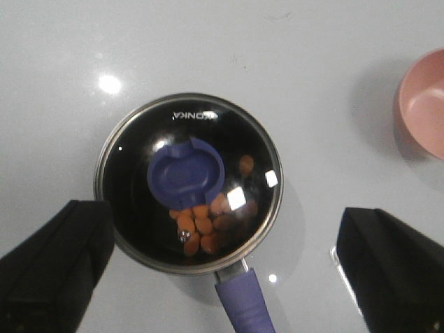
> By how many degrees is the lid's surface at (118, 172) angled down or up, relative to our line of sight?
7° up
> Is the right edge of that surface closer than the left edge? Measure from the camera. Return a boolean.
True
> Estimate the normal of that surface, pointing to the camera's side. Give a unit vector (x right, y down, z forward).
[-0.07, -0.12, -0.99]
